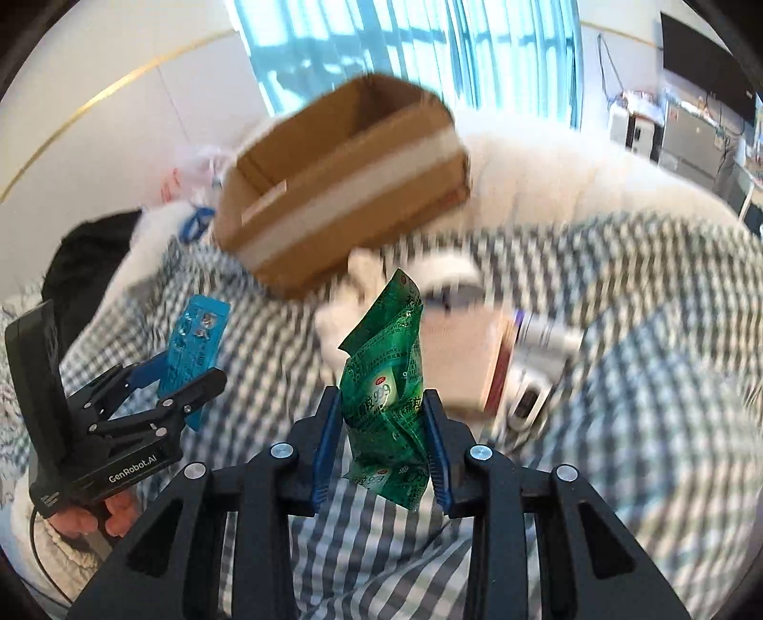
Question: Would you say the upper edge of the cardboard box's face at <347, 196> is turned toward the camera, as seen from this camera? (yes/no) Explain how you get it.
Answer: Normal (right, down, forward): (0.34, 0.73, -0.59)
Result: yes

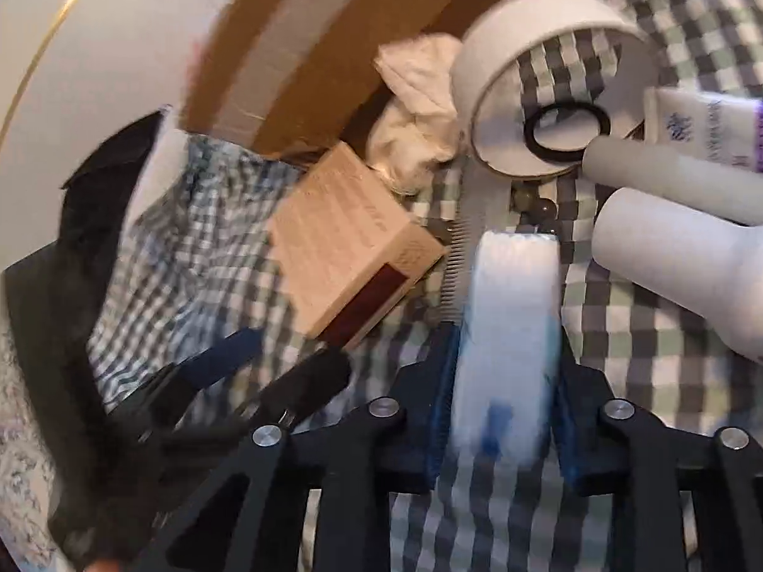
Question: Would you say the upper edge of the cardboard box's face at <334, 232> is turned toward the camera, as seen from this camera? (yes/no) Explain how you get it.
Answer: Normal (right, down, forward): (-0.64, -0.33, -0.70)
Result: no

